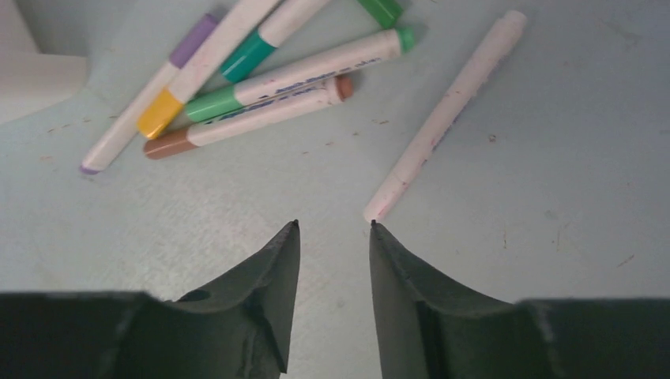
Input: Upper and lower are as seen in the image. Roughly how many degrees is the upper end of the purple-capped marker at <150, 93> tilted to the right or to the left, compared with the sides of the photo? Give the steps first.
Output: Ends: upper <212, 15>; lower <87, 174>
Result: Right by 38°.
